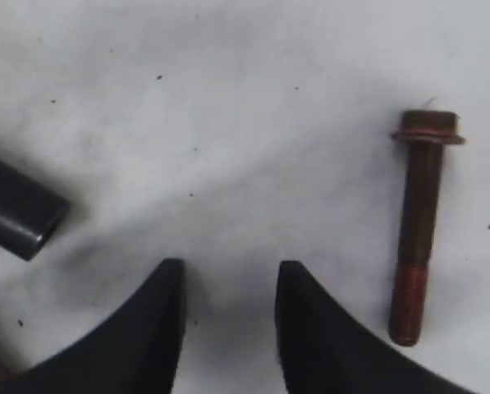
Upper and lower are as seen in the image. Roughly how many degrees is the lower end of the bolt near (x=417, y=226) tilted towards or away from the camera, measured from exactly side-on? 8 degrees away from the camera.
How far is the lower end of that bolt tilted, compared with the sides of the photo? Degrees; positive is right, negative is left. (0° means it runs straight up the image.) -7
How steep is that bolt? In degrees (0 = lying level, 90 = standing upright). 0 degrees.
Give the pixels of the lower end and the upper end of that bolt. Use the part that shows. (x=403, y=346) and (x=432, y=110)
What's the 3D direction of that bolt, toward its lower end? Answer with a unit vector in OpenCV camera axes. (-0.09, 0.99, 0.11)
